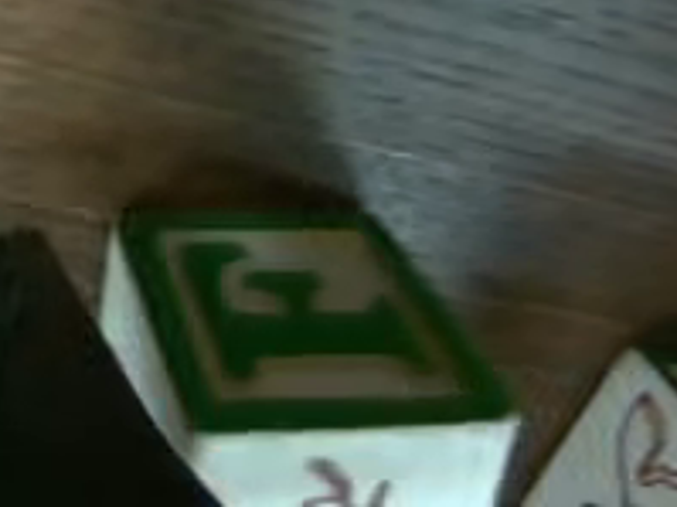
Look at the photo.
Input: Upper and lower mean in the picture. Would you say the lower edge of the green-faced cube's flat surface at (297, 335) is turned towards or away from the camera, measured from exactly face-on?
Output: Towards the camera.
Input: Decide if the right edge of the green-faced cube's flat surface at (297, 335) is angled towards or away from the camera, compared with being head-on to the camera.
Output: Away from the camera.
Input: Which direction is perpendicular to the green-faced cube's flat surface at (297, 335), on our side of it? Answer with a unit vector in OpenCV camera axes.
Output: (0.18, -0.76, -0.62)
